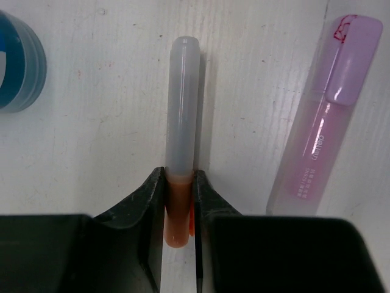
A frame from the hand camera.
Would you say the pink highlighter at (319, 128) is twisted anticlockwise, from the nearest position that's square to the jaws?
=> No.
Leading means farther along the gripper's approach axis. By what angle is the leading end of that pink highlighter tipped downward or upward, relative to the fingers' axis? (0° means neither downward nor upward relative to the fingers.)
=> Upward by 56°.
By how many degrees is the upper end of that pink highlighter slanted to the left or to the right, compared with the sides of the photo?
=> To the right by 20°.
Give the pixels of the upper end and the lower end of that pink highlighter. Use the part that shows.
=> (360, 15) and (285, 221)
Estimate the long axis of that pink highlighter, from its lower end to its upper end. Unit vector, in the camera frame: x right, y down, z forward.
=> x=0.20, y=-0.94, z=-0.28
